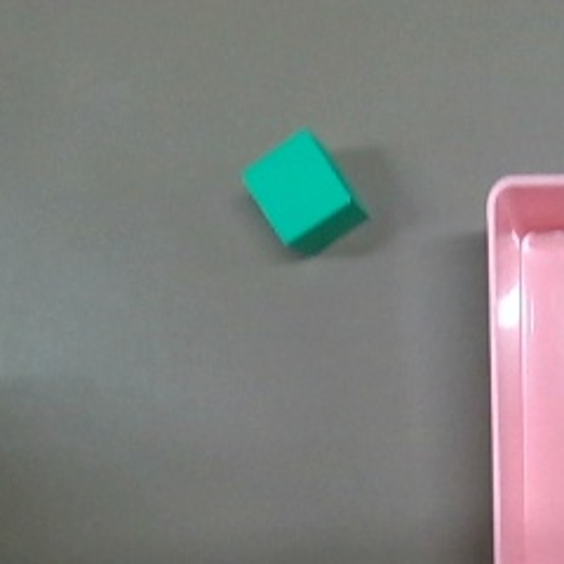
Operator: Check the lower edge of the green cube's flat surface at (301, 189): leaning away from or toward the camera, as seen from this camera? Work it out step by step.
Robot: Normal (right, down, forward): (-0.31, -0.07, -0.95)
Result: Toward
